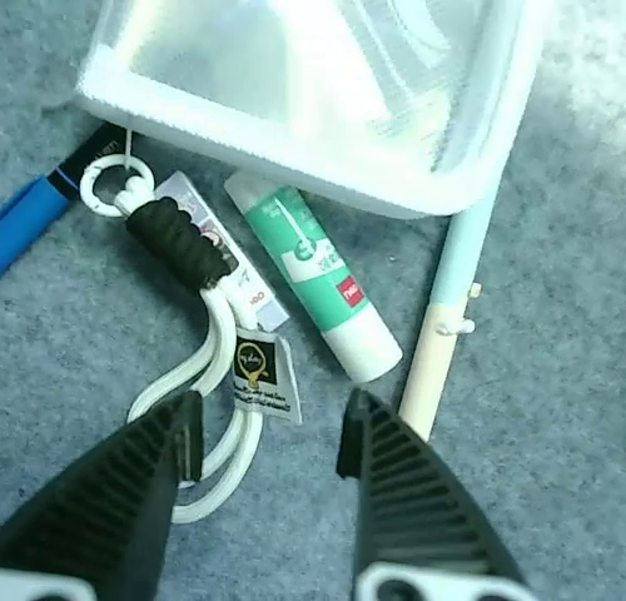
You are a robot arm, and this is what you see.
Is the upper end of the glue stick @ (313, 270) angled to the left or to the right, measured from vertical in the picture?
left

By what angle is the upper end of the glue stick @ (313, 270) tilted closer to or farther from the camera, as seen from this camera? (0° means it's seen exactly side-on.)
closer by 8 degrees

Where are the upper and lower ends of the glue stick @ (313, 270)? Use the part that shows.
(247, 165) and (380, 376)

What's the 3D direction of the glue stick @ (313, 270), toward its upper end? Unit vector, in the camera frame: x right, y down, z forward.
(-0.53, -0.83, -0.18)

